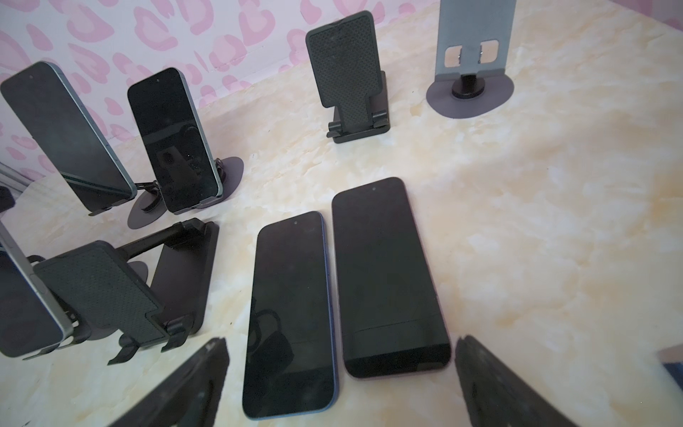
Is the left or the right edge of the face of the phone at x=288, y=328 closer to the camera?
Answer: The right edge.
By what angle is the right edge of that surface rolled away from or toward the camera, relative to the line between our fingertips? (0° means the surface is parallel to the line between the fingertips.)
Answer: Toward the camera by 18°.
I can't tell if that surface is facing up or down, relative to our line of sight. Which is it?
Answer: Up.
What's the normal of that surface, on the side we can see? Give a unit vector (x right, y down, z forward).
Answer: [-0.30, -0.53, -0.79]
